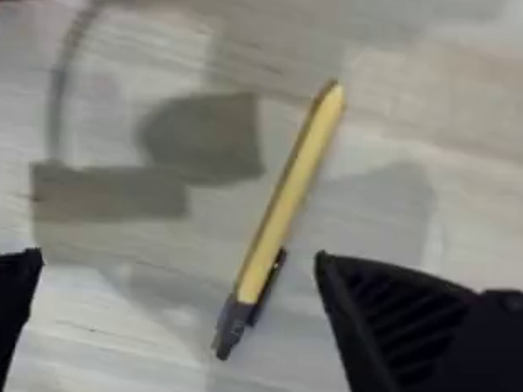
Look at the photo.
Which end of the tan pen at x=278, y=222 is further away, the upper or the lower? the lower end
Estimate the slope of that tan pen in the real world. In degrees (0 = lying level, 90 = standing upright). 0 degrees
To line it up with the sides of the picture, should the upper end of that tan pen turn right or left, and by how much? turn it left by 23 degrees
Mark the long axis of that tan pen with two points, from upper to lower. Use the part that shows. x=337, y=82 and x=221, y=359
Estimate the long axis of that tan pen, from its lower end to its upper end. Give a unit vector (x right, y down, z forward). [0.36, -0.91, -0.21]
